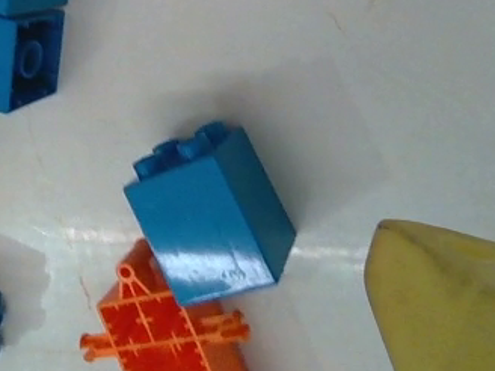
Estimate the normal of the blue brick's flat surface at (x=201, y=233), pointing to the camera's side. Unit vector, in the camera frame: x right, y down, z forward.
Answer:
x=-0.23, y=0.34, z=-0.91
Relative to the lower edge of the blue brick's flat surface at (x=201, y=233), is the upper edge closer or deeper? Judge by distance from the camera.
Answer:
closer
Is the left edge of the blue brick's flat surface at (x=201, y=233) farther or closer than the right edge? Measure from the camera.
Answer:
farther
